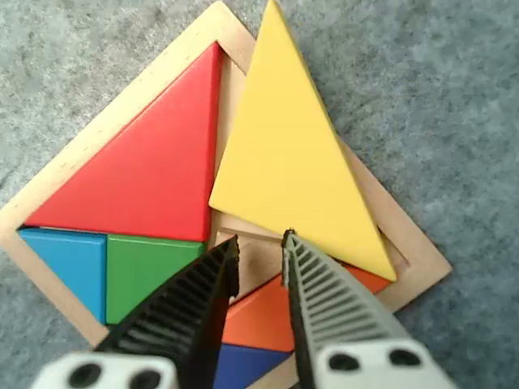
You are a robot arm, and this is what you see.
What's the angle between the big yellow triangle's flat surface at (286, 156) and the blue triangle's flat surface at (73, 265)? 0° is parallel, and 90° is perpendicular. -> 3°
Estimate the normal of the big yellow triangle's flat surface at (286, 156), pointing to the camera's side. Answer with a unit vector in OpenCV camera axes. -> [-0.18, 0.18, -0.97]
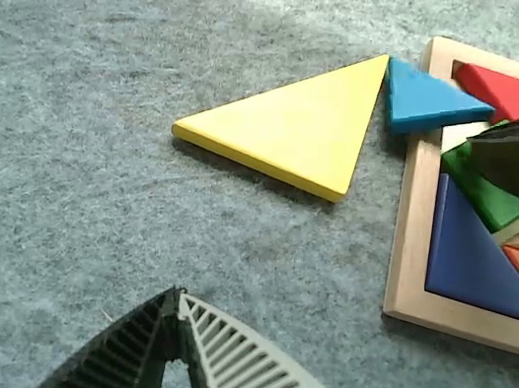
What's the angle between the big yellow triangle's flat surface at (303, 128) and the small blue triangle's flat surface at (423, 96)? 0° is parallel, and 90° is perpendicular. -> 24°
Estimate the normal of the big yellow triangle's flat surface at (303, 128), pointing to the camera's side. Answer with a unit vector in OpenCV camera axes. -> [0.23, -0.38, -0.90]
